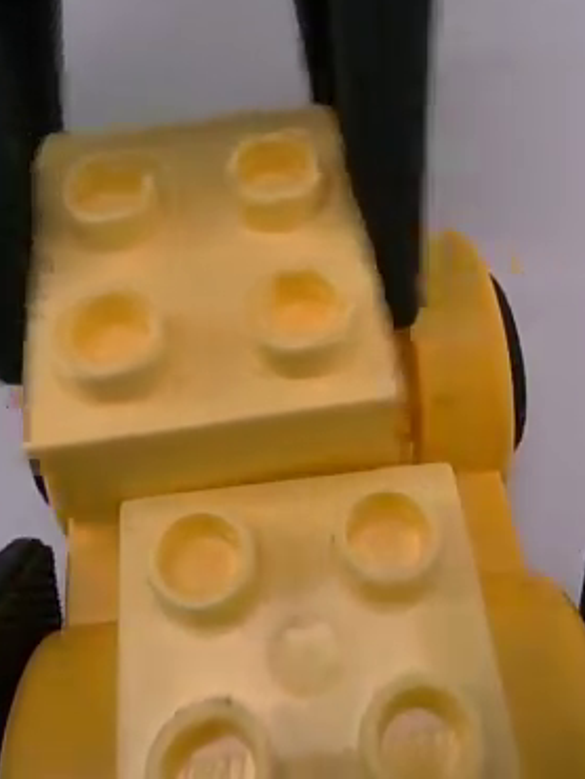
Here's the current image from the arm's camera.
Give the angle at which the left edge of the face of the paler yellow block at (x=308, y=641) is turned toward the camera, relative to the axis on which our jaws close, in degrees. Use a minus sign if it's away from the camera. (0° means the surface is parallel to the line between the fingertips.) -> 1
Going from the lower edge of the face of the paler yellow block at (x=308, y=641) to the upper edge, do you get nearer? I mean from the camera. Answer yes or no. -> No
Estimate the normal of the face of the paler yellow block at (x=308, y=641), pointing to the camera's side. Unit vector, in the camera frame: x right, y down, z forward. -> (-0.03, -0.45, -0.89)
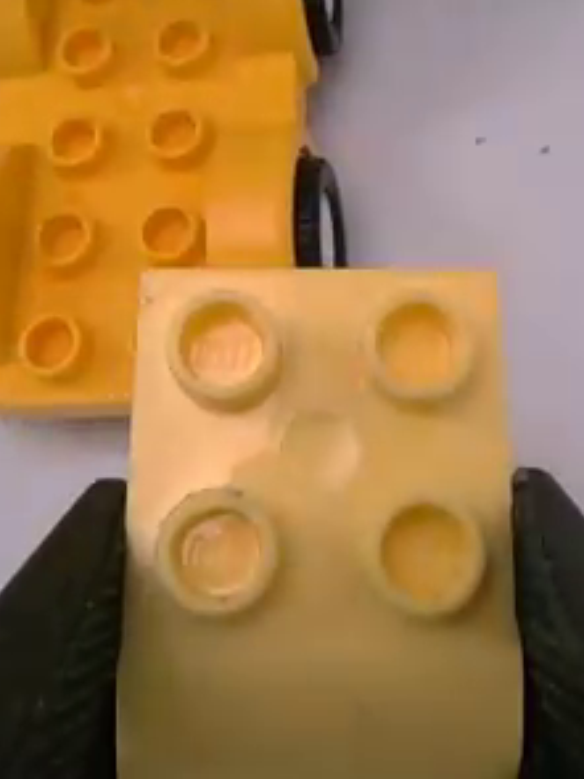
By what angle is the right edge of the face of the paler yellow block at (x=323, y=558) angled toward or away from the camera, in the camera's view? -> 0 degrees
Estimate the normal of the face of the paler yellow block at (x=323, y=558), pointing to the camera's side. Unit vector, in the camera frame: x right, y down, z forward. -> (-0.03, -0.08, -1.00)
